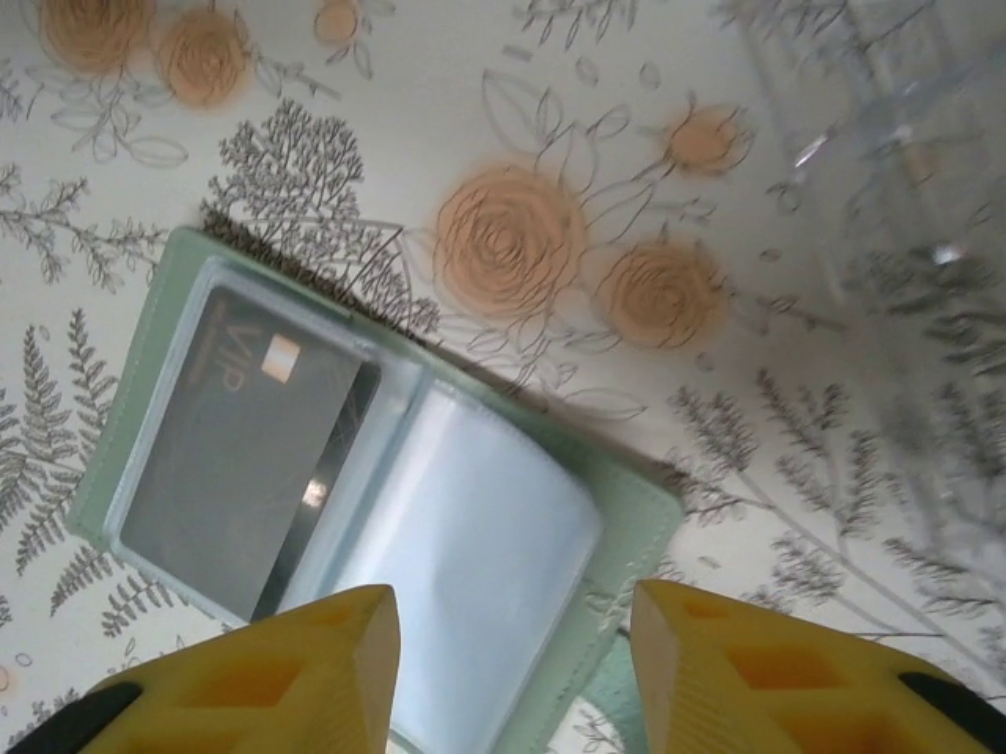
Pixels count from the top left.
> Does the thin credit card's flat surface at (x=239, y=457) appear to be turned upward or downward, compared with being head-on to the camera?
Down
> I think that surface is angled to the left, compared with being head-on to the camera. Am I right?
Yes
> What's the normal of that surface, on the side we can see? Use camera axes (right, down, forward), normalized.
(-0.22, 0.10, -0.97)
